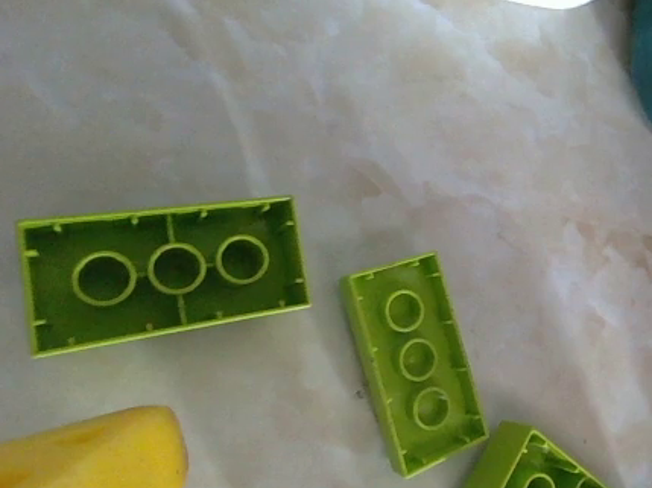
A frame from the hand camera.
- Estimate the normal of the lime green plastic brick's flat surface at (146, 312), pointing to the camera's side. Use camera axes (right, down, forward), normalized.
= [0.29, -0.16, -0.94]
